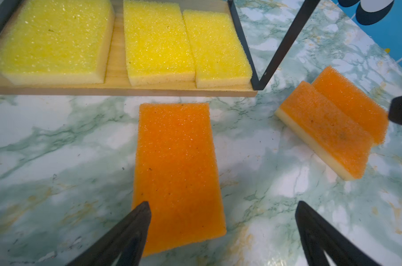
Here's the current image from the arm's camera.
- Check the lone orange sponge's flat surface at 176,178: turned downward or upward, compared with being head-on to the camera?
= Upward.
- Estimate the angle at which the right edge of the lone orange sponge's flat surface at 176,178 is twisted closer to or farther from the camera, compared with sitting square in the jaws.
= 12 degrees farther from the camera.
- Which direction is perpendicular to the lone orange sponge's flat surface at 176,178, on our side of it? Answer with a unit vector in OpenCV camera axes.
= (0.09, -0.39, -0.91)
